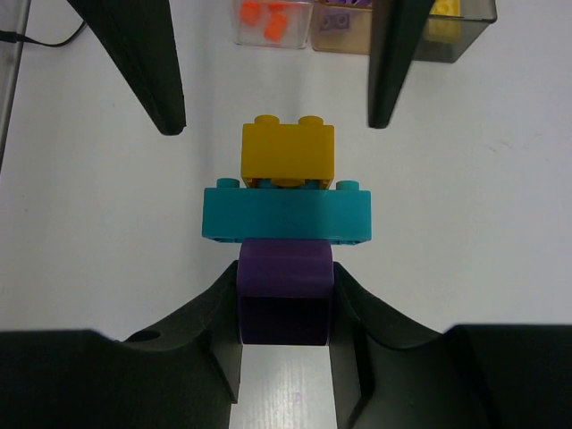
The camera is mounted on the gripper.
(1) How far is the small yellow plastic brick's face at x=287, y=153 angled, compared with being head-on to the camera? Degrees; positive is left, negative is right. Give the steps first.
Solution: Normal (right, down, forward): x=0.03, y=-0.06, z=-1.00
Result: -2
